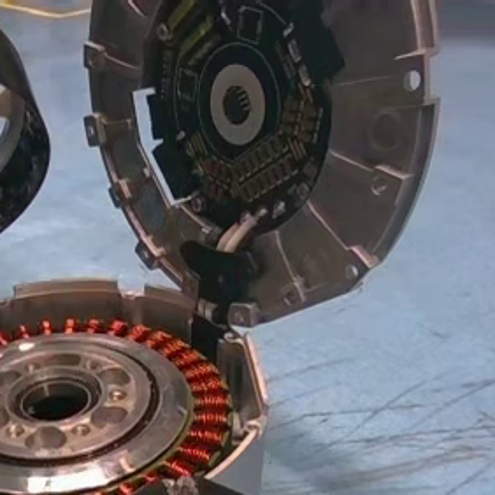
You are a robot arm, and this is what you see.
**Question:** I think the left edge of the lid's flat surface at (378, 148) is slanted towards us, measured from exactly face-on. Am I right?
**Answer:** No

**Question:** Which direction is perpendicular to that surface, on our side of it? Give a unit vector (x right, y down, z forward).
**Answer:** [-0.74, 0.19, -0.65]

